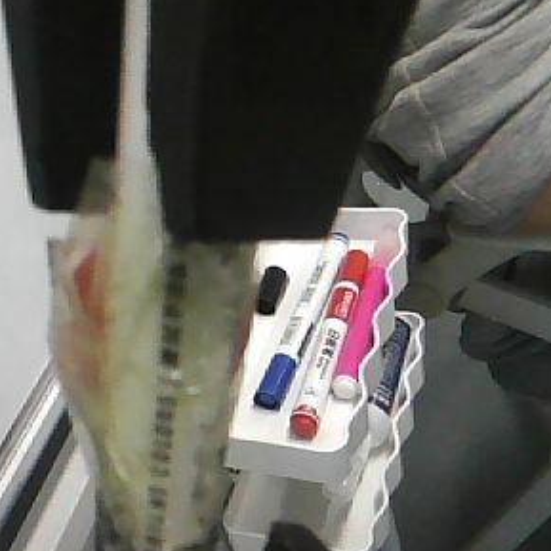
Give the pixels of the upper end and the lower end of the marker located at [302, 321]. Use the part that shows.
[342, 232] and [264, 408]

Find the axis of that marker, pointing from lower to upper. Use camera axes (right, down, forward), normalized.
x=0.31, y=-0.64, z=0.70

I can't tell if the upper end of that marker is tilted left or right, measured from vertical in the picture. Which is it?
right

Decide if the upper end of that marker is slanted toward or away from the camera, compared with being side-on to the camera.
away

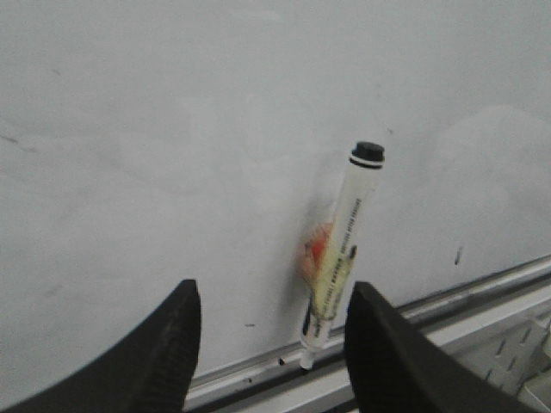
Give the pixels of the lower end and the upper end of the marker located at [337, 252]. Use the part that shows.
[304, 369] and [369, 142]

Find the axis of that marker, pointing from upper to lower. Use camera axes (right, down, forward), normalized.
x=-0.19, y=0.88, z=0.43

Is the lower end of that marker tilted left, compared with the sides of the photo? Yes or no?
yes

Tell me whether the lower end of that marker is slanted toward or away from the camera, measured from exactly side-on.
away

